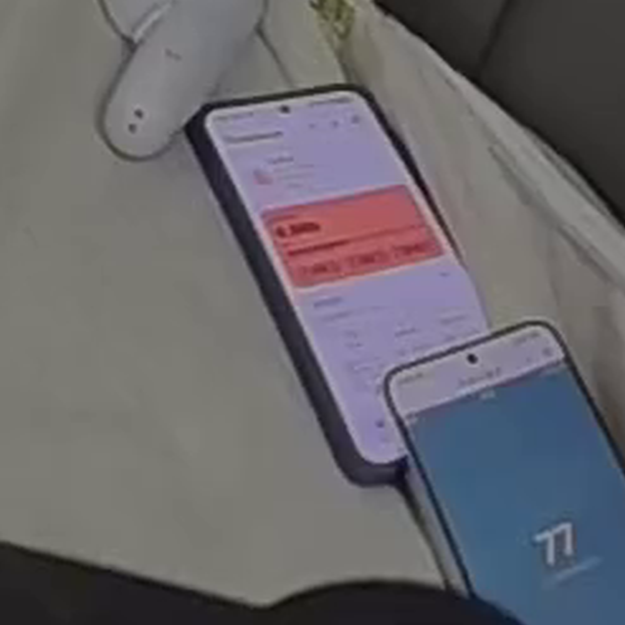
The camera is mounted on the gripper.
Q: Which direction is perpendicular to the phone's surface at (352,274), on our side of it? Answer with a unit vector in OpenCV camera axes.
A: (0.32, -0.62, -0.72)
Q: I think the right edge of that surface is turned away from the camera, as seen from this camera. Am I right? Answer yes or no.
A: yes
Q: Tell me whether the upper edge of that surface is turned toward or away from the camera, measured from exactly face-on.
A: away from the camera
